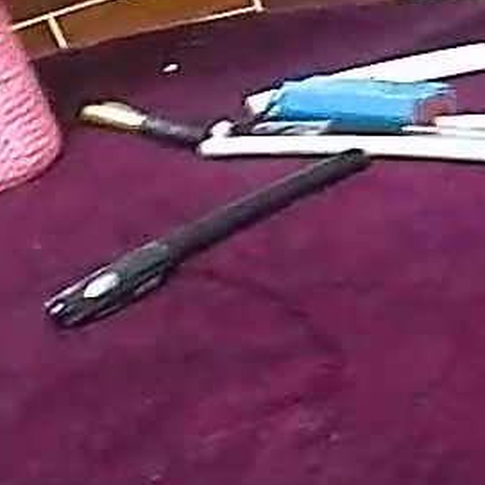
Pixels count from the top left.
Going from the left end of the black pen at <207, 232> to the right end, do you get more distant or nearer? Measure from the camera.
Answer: more distant
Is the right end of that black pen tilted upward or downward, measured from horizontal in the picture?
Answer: upward
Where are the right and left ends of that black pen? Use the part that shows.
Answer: <365, 152> and <53, 321>
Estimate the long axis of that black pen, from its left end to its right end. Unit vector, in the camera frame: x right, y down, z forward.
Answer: x=0.67, y=-0.42, z=0.62
